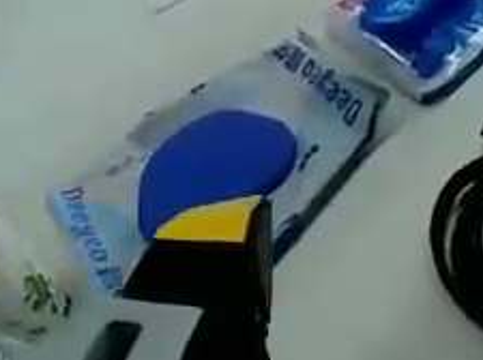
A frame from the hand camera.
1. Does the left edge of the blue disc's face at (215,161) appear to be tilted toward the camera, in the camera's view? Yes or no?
No
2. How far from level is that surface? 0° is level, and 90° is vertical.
3 deg
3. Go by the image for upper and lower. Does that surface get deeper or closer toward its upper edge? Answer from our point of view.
Deeper
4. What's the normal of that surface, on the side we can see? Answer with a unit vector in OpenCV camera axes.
(-0.35, -0.44, -0.83)
